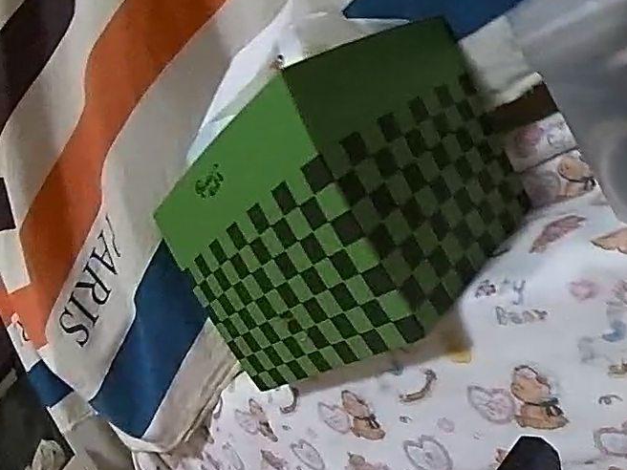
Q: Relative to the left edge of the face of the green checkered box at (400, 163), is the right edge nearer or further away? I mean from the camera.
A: further away
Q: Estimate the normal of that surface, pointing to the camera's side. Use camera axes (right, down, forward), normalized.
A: x=0.54, y=-0.29, z=-0.79
